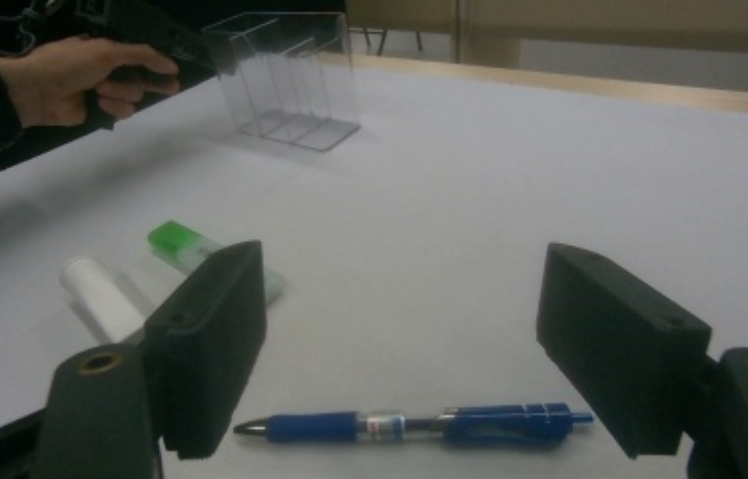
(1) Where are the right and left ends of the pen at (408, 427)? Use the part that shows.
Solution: (593, 424) and (234, 429)
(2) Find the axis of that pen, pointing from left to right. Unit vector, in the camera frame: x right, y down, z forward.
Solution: x=0.99, y=-0.07, z=-0.11
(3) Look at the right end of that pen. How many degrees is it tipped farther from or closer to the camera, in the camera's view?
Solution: 3 degrees closer to the camera
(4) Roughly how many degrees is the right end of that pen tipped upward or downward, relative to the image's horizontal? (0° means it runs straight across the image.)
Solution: 1 degree upward
